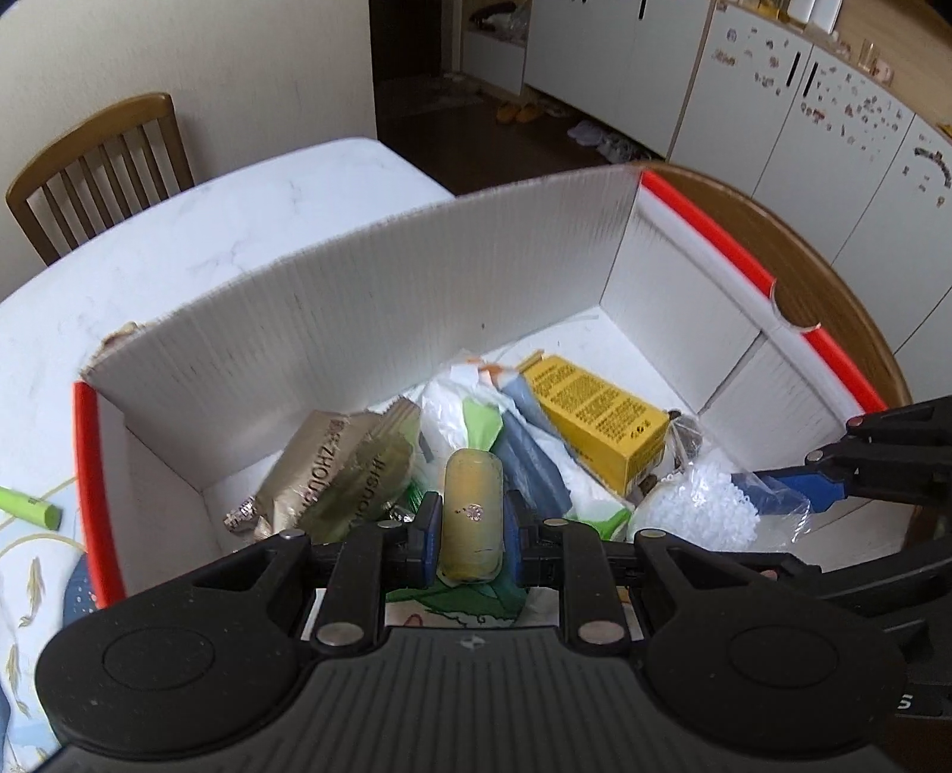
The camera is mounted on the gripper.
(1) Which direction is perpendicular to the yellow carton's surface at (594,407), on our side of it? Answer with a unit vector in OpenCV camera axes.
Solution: (-0.13, -0.75, -0.65)
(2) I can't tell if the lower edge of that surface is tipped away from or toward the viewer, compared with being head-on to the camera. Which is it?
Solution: toward
